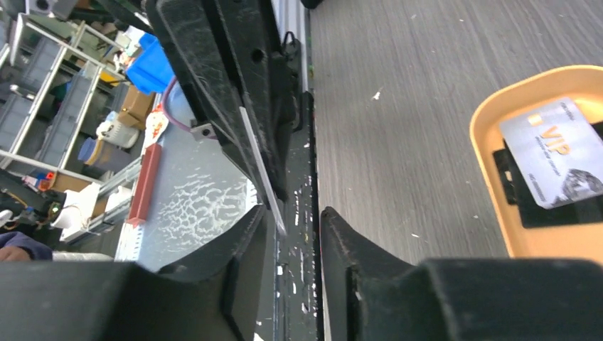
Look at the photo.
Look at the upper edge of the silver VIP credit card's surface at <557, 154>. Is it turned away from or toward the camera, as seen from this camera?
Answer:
Away from the camera.
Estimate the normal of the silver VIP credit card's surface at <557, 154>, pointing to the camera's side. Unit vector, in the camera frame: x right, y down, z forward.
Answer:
[-0.64, -0.36, -0.68]
